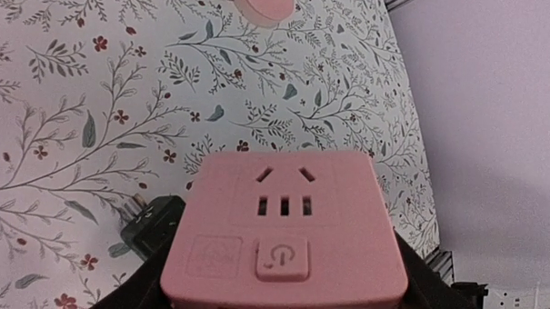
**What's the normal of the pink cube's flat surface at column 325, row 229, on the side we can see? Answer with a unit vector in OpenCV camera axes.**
[0.01, -0.76, -0.65]

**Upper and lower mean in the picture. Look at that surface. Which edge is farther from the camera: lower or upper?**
the upper edge

